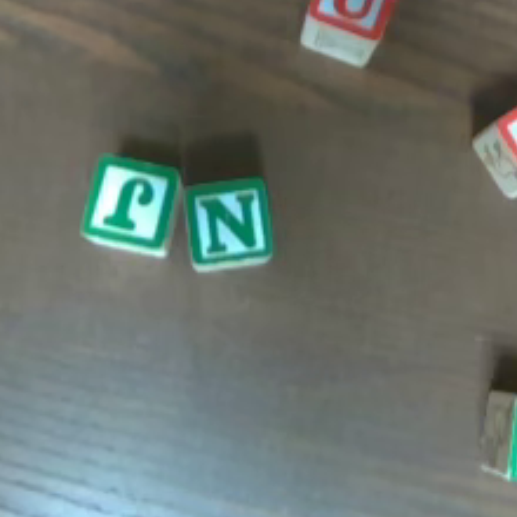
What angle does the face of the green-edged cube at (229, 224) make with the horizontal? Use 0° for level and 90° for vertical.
2°.
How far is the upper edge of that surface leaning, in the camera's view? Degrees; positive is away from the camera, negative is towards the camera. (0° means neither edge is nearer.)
6
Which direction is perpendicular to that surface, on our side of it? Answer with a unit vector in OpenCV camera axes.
(0.02, -0.06, -1.00)
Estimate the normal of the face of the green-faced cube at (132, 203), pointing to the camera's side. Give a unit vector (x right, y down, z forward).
(0.05, -0.07, -1.00)
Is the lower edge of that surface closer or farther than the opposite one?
Closer.
